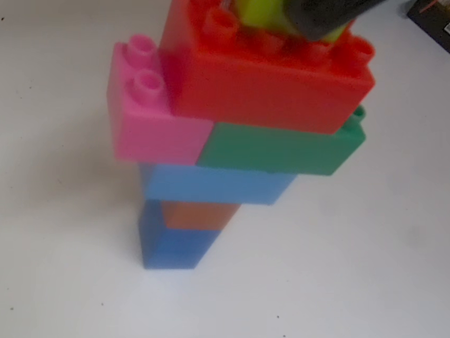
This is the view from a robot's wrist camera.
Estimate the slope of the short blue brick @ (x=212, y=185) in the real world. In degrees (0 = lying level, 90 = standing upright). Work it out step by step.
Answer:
Ends: right (x=293, y=190); left (x=138, y=180)
Axis, left to right (right, down, forward): [0.86, 0.10, 0.50]
Up: [0.41, -0.65, -0.64]
Result: 2°
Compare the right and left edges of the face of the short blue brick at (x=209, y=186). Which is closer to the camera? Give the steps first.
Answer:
Normal (right, down, forward): [0.26, 0.75, -0.60]
Result: left
